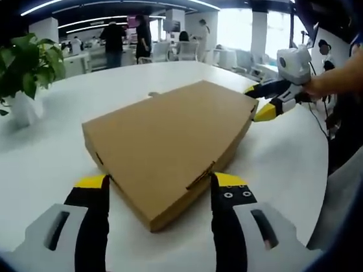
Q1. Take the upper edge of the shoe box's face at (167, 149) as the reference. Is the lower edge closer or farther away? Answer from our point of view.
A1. Closer

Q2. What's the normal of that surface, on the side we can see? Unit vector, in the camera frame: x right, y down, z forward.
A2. x=0.14, y=-0.74, z=-0.66

